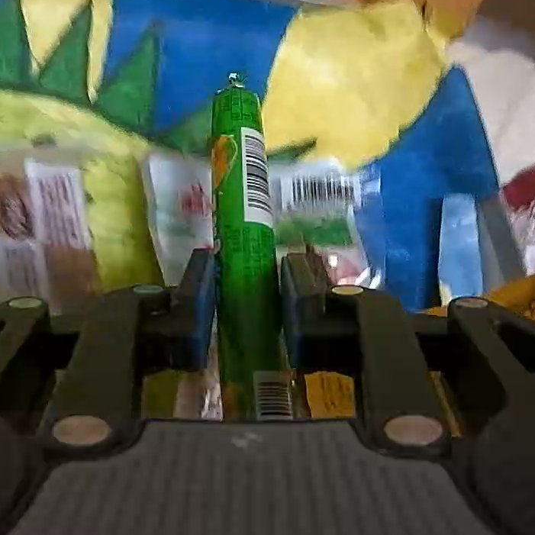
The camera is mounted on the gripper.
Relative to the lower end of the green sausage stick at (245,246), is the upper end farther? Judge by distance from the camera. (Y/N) Y
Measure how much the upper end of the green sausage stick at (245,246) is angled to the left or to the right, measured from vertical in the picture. Left by 3°.
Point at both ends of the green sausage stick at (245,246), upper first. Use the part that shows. (235,73) and (255,418)
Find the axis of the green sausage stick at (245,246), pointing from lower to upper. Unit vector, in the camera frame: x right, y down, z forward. (-0.07, -0.90, 0.43)
